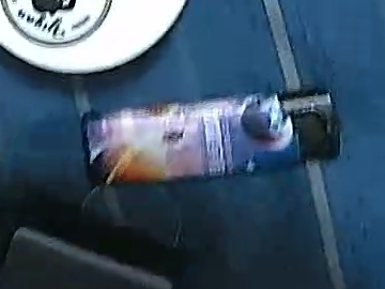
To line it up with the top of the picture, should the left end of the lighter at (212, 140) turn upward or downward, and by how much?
Turn it up by 8°
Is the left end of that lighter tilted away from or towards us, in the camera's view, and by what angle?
Away by 1°
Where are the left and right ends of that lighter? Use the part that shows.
(84, 154) and (338, 119)
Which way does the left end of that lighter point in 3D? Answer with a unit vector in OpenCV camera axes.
(-0.99, 0.13, 0.05)
